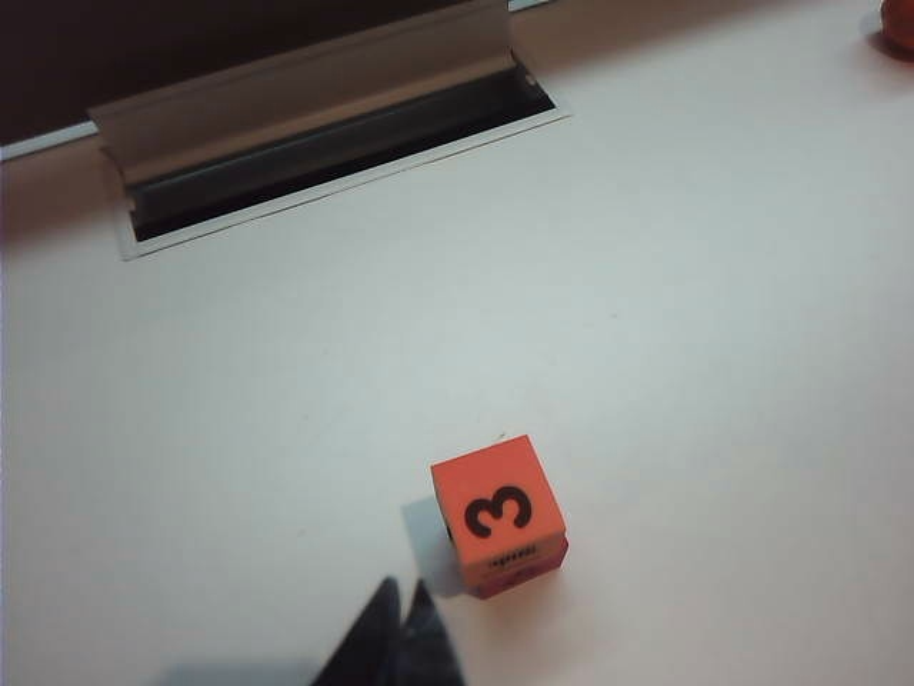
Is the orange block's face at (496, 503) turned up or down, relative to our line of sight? Up.
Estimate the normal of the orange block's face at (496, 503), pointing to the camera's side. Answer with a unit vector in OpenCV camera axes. x=-0.03, y=-0.48, z=-0.88
